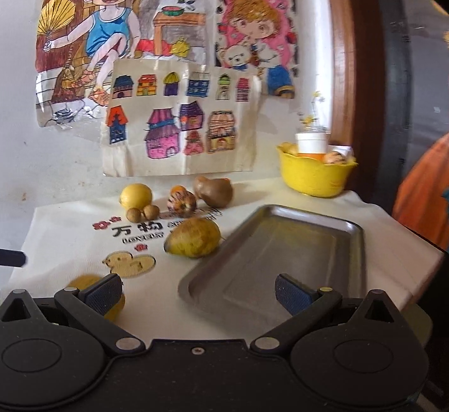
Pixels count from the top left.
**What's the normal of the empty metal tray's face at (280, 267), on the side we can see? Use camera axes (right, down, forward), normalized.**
[0.03, -0.92, -0.40]

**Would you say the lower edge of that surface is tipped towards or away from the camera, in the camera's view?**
Towards the camera.

